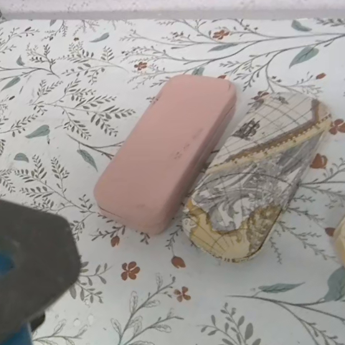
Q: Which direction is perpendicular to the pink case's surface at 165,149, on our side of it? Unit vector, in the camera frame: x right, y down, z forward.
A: (-0.14, -0.63, -0.76)
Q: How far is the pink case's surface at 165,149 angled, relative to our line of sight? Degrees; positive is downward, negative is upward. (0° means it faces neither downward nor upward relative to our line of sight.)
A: -43
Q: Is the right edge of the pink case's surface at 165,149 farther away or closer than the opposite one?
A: Closer.
